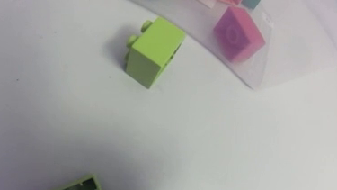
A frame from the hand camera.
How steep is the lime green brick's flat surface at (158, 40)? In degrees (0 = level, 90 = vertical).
2°
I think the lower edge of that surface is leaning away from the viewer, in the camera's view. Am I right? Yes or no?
No
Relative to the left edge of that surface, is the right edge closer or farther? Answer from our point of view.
Farther
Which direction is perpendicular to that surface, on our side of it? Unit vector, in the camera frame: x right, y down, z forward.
(0.33, -0.31, -0.89)
